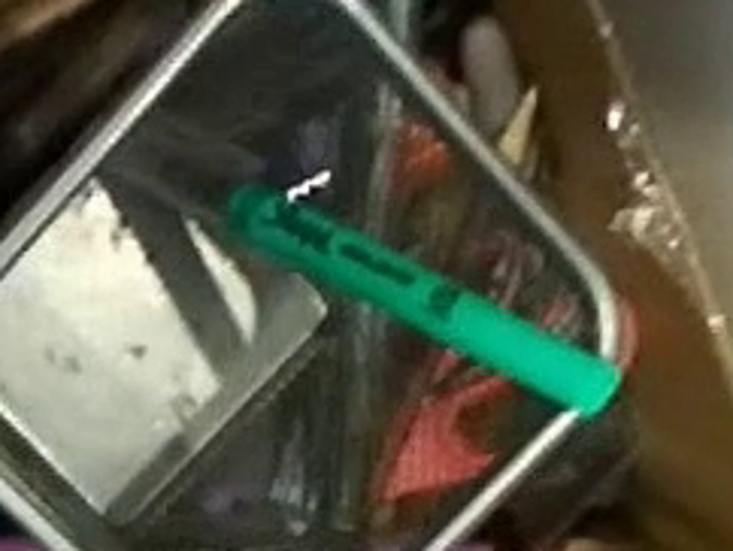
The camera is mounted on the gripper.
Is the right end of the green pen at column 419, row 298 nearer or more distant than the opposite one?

more distant

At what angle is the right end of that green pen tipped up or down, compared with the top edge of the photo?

down by 27 deg

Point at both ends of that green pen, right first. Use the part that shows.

column 614, row 398 and column 229, row 199

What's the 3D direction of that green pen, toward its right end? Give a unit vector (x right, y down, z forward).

(0.86, 0.47, 0.21)

